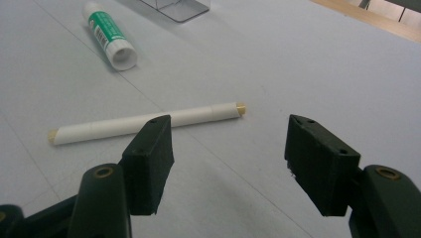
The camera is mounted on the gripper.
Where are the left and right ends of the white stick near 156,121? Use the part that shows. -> 48,136 and 245,108
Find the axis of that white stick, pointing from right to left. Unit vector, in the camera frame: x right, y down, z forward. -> x=-0.97, y=0.14, z=-0.20
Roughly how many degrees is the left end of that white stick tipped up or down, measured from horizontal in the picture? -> 8° down
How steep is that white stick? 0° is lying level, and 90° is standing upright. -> 1°
